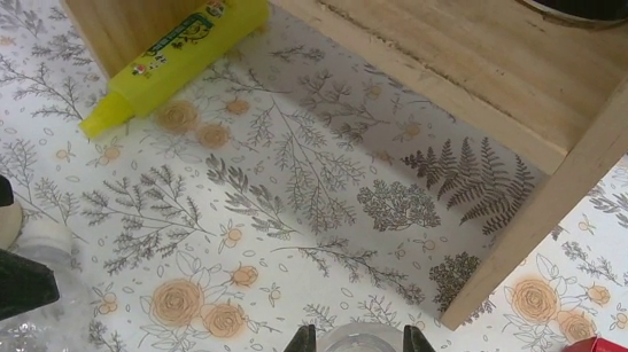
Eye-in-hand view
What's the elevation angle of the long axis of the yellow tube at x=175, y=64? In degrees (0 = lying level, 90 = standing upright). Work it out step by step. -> Ends: right x=266, y=0; left x=81, y=129
Axis, left to right (right, down, forward): (0.72, -0.61, 0.33)
Up: (-0.03, -0.56, -0.83)
Result: 3°
